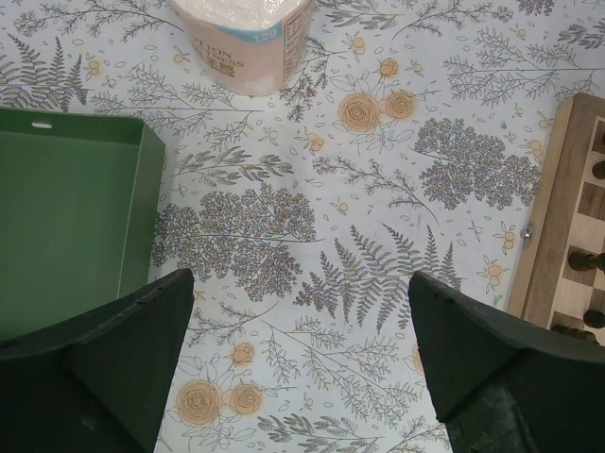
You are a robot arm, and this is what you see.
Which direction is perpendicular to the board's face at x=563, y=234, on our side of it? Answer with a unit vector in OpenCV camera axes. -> x=0.04, y=-0.10, z=-0.99
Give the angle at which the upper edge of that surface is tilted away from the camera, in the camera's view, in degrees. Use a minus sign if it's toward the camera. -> 6
